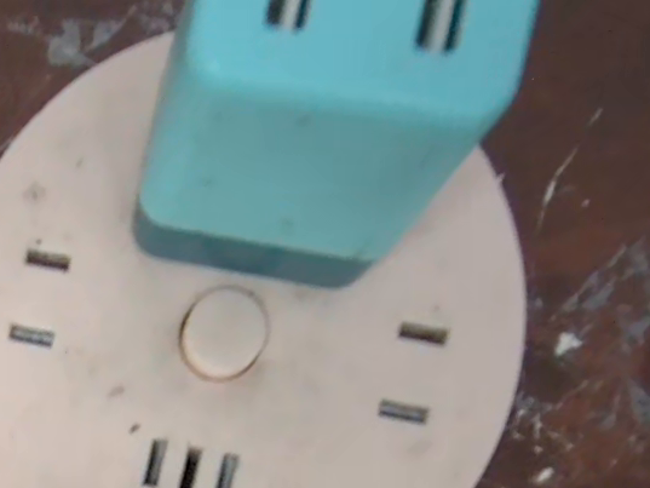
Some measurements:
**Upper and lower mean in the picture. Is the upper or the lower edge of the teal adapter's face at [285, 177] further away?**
lower

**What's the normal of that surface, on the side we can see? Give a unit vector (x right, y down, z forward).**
[-0.13, 0.87, -0.48]

